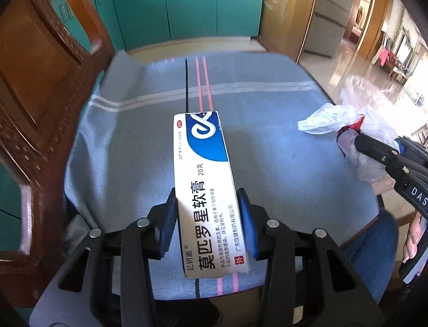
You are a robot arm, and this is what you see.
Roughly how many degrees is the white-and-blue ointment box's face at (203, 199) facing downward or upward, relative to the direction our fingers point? 44° upward
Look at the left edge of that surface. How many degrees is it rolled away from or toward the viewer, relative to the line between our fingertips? 2° away from the viewer
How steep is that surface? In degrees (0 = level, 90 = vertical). 1°
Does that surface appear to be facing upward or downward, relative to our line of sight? upward
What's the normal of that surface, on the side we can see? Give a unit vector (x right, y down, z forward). x=0.01, y=-0.42, z=-0.91
